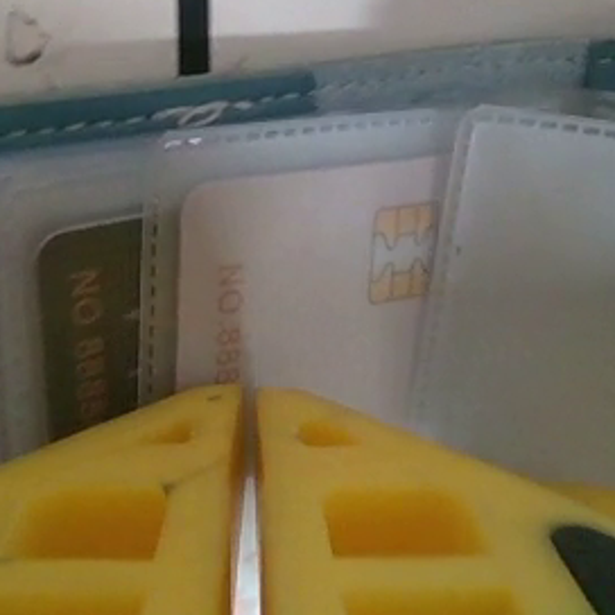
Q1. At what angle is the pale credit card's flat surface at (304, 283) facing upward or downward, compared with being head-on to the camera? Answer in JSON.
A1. {"direction": "down", "degrees": 24}

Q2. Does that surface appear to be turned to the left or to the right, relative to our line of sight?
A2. right

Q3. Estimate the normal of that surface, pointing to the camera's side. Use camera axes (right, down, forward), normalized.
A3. (0.44, 0.39, -0.81)

